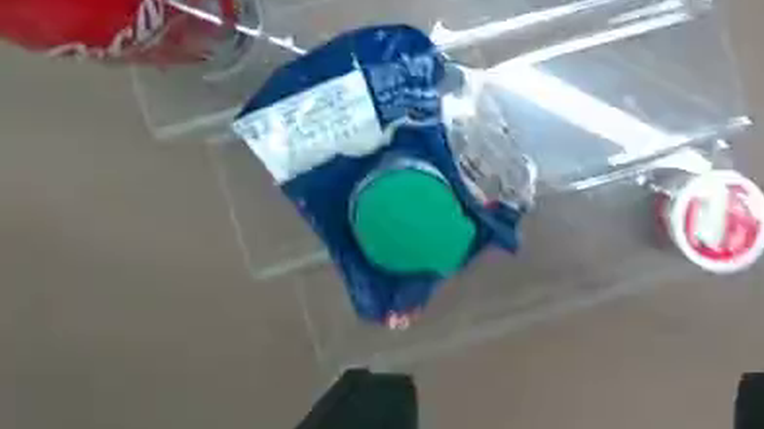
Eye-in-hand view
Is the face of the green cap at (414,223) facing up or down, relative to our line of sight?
Down

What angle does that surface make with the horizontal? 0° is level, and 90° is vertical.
13°

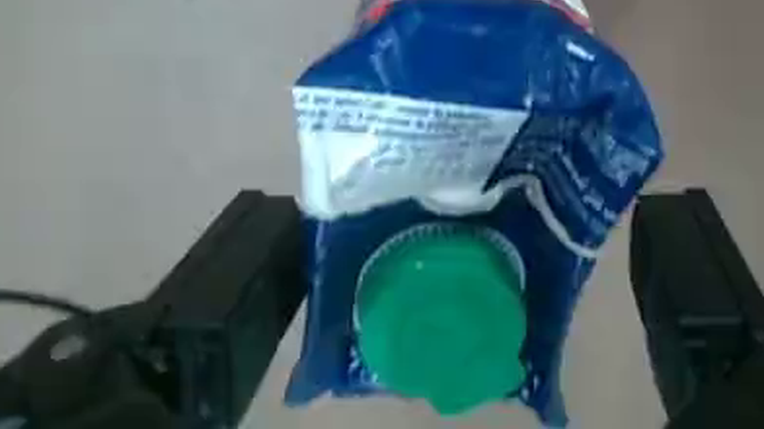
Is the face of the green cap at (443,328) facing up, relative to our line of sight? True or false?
False

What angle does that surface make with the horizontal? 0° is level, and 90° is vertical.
2°

